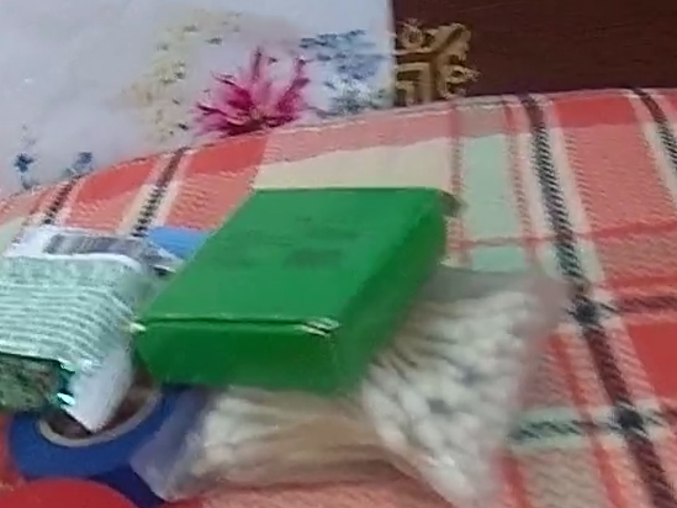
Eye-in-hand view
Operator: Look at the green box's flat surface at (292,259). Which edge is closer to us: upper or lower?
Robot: the lower edge
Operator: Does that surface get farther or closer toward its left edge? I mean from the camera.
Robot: farther
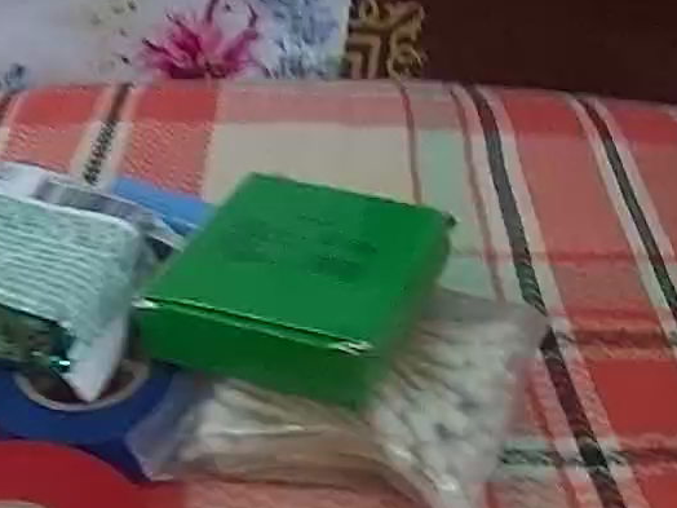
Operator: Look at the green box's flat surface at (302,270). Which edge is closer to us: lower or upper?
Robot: the lower edge
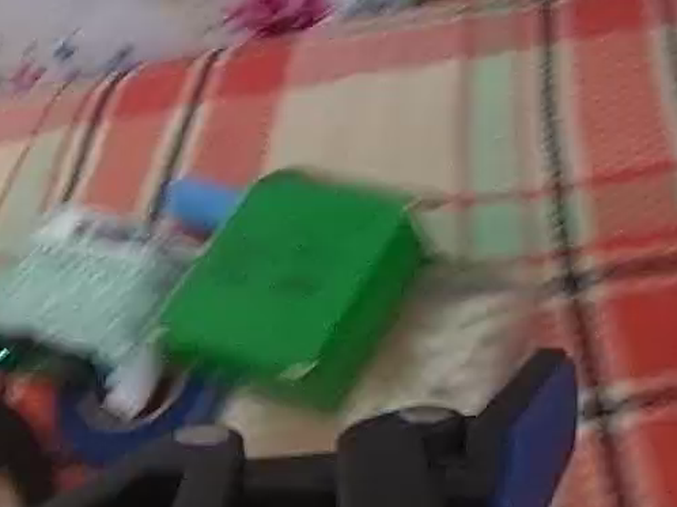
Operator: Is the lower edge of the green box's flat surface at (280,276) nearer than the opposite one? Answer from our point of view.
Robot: yes
